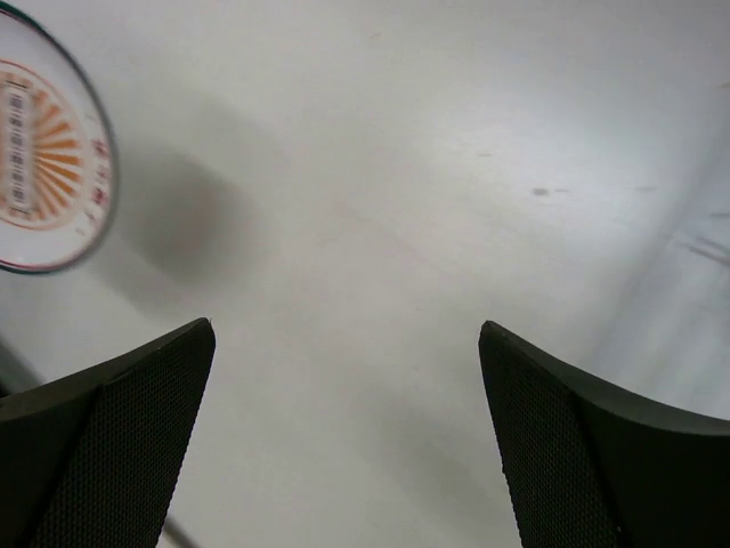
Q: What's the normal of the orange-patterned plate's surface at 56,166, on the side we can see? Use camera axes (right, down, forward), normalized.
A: (-0.32, 0.31, -0.90)
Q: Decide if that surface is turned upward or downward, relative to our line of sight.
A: Downward
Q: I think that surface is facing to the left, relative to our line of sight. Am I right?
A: Yes
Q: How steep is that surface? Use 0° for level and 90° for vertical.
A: 18°
